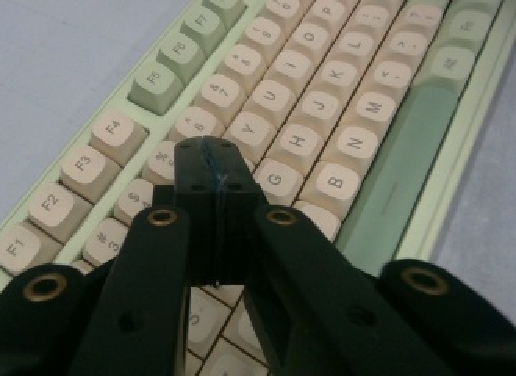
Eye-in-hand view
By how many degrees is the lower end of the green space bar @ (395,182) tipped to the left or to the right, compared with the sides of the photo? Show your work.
Ends: lower (356,266); upper (439,87)
Result: 25° left
